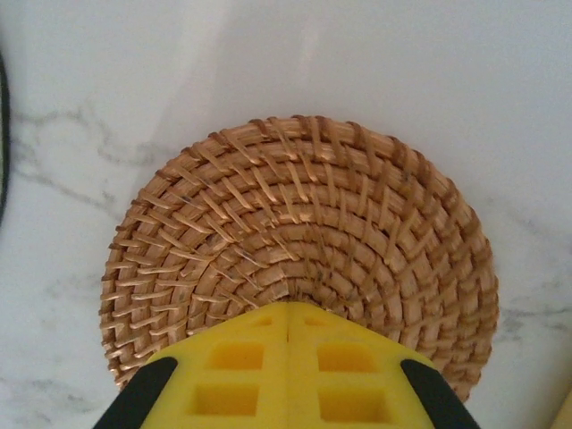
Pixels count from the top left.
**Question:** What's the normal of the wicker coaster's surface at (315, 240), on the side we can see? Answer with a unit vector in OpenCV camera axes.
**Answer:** x=0.01, y=0.24, z=-0.97

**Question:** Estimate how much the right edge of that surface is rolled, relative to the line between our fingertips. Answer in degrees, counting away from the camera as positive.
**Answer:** 2

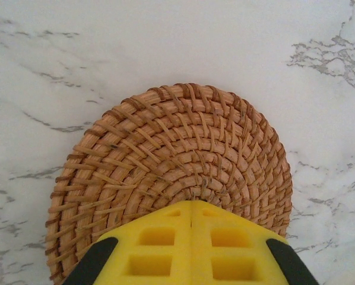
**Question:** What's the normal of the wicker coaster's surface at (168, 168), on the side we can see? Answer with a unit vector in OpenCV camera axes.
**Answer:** x=0.34, y=0.12, z=-0.93

